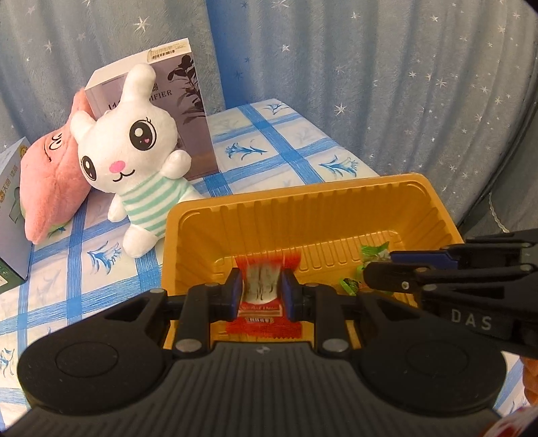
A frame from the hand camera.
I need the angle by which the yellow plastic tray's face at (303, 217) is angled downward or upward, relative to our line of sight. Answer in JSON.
{"direction": "down", "degrees": 39}
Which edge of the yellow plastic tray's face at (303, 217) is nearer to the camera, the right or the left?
the left edge
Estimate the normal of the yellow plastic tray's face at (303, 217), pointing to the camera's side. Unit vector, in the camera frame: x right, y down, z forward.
x=0.13, y=0.62, z=-0.77
